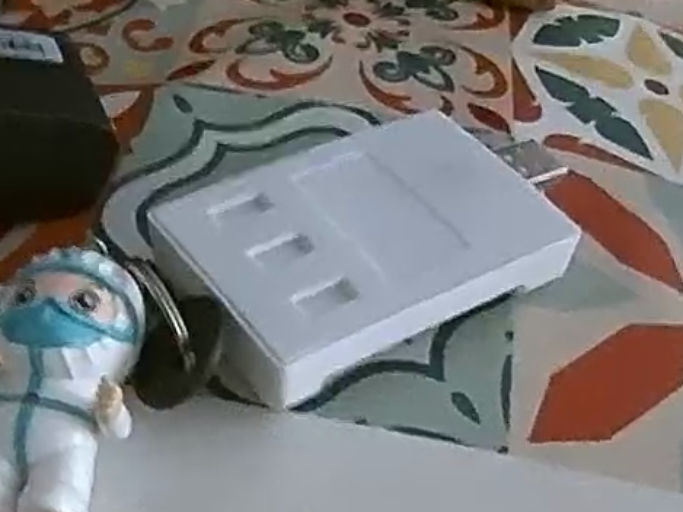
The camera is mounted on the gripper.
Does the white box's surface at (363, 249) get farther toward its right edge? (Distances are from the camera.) yes
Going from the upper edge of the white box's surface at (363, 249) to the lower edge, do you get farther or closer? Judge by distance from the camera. closer
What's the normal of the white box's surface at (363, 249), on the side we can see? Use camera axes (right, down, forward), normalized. (0.10, -0.70, -0.70)
